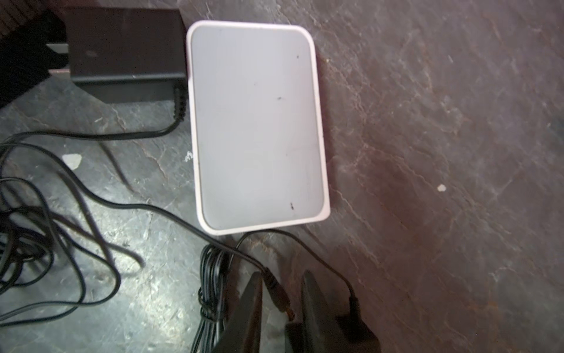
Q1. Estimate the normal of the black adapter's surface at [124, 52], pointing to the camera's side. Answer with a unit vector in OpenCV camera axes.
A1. [0.21, -0.05, -0.98]

